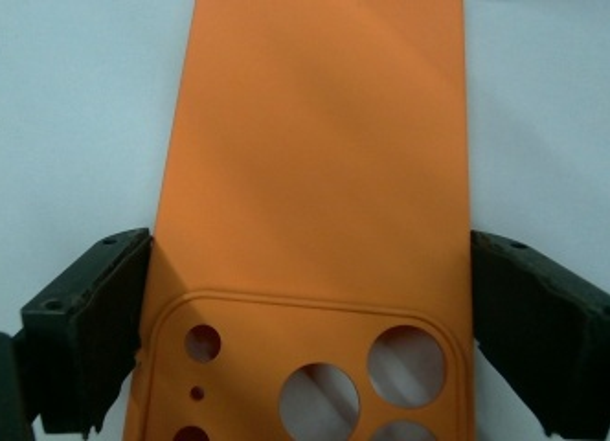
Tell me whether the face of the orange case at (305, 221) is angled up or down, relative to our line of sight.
up
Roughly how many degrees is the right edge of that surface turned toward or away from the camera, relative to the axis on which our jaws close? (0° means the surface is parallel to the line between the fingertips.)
toward the camera by 1 deg
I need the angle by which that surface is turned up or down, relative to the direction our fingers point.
up by 34 deg
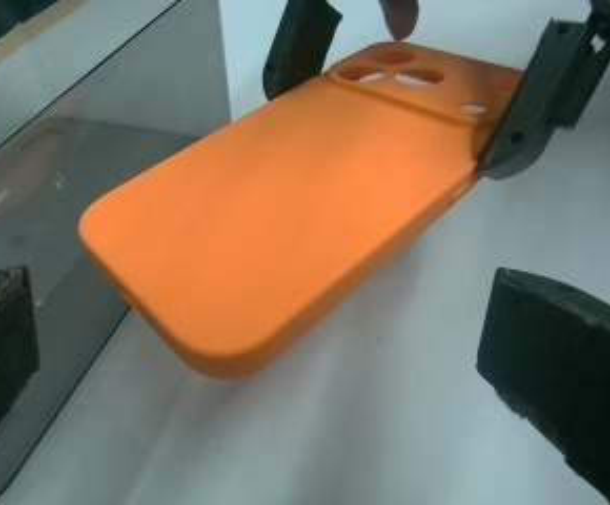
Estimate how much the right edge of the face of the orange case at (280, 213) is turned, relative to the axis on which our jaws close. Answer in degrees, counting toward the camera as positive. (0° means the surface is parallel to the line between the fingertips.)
9
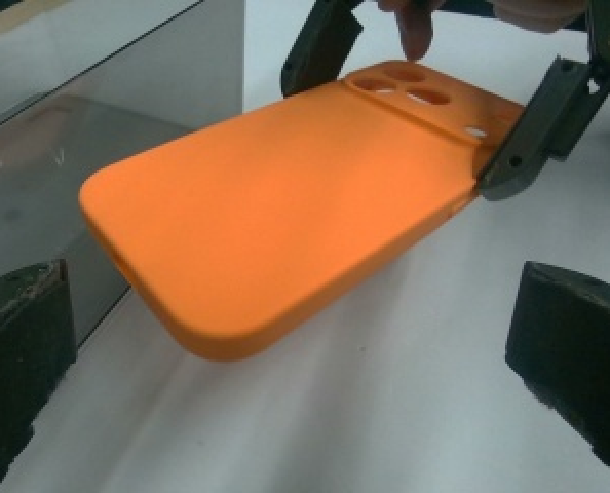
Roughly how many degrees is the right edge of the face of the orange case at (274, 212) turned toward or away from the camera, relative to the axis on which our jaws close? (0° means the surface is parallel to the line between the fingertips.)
0 deg
